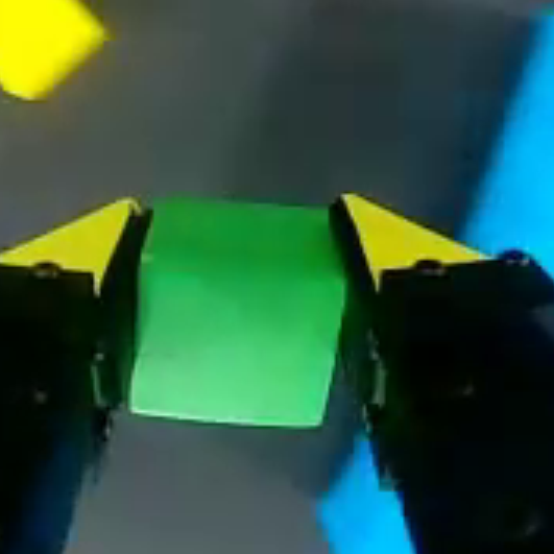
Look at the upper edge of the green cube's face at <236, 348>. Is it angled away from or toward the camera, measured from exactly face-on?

toward the camera

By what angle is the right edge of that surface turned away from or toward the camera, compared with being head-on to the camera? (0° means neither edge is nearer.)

1 degree away from the camera

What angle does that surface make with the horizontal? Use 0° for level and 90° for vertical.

5 degrees

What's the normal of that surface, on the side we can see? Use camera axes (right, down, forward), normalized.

[0.07, 0.37, -0.92]

